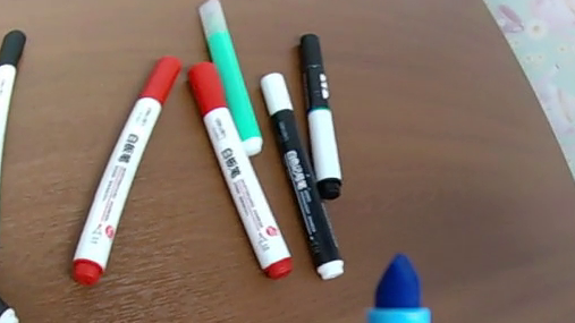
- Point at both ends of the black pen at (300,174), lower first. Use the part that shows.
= (334,277) and (269,74)
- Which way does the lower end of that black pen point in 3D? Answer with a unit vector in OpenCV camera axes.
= x=0.28, y=0.87, z=-0.41
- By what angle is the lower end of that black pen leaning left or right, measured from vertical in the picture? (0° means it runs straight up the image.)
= right by 18 degrees
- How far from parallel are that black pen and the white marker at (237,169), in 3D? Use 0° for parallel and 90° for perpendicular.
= 6 degrees
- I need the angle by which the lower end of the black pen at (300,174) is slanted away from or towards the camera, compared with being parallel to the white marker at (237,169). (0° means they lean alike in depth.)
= towards by 4 degrees
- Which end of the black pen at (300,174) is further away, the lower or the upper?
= upper
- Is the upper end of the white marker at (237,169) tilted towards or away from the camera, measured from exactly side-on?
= away
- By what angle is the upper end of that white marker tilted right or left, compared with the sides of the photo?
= left by 20 degrees
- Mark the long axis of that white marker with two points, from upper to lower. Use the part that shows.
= (200,63) and (280,278)
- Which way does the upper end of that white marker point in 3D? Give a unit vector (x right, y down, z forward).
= x=-0.36, y=-0.87, z=0.34
